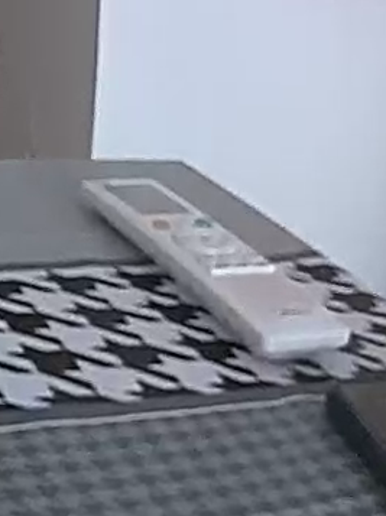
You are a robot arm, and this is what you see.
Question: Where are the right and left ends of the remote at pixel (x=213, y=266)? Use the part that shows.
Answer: (x=332, y=365) and (x=89, y=173)

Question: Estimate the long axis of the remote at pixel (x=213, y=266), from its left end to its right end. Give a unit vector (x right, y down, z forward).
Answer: [0.52, 0.39, -0.76]

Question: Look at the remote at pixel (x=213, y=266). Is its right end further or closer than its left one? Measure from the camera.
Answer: closer

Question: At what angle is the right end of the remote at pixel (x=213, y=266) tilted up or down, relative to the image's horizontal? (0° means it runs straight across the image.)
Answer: down by 38 degrees

